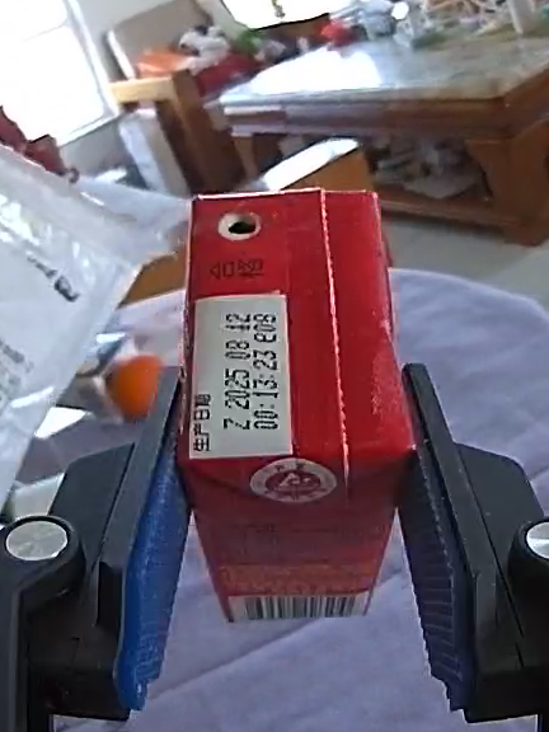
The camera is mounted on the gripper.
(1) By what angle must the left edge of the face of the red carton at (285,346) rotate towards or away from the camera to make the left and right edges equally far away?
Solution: 0 degrees
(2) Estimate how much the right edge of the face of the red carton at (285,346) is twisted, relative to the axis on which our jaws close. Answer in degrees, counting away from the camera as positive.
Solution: 0
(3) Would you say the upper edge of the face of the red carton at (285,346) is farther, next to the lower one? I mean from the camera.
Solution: Yep
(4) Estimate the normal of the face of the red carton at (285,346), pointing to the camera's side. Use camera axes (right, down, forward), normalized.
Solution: x=-0.01, y=-0.55, z=-0.84
